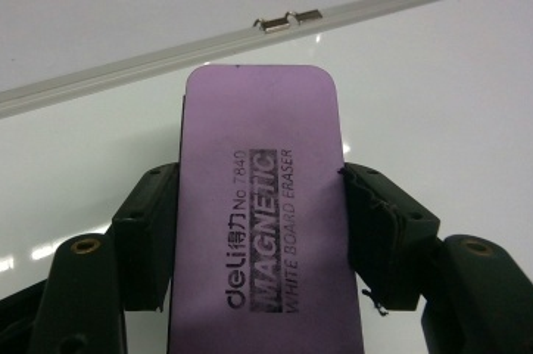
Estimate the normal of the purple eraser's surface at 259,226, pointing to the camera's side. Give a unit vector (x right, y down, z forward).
x=0.12, y=-0.33, z=-0.94
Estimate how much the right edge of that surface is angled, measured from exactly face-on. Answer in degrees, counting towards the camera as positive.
-6
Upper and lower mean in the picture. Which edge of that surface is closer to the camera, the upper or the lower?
Lower.
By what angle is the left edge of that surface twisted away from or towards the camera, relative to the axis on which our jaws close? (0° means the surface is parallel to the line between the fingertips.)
0 degrees.
